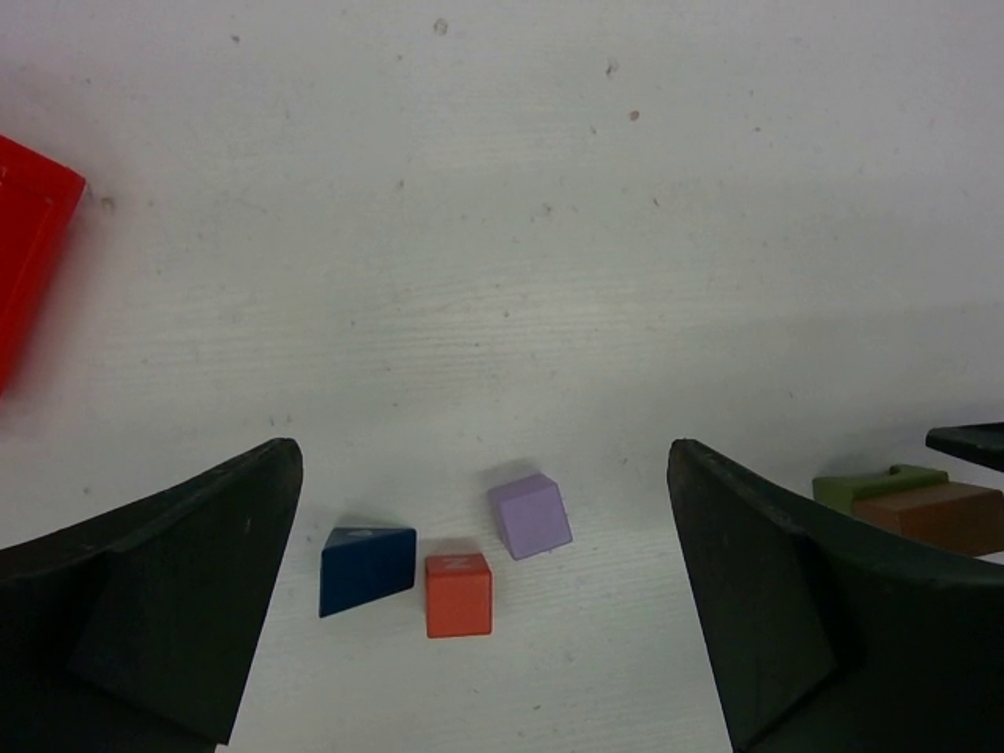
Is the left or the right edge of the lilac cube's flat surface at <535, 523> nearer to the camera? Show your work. Normal (right, down, forward): x=0.16, y=0.00, z=-0.99
Result: Left
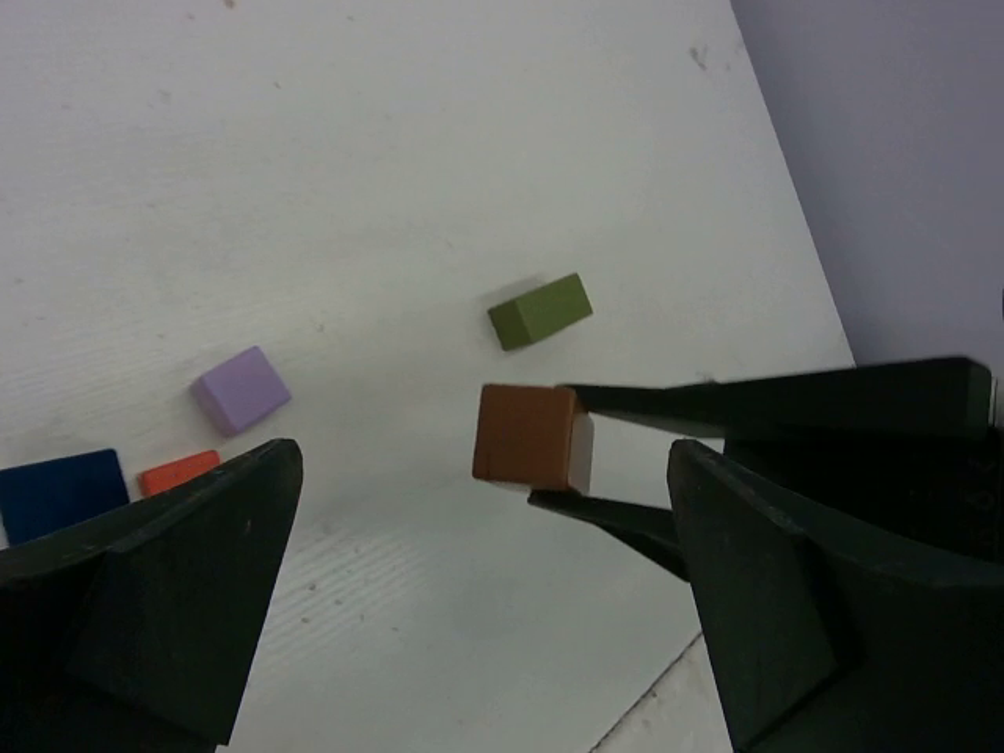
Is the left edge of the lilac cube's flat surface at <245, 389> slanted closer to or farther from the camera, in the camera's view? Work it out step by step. Normal (right, down, forward): x=0.57, y=-0.14, z=-0.81
Result: Closer
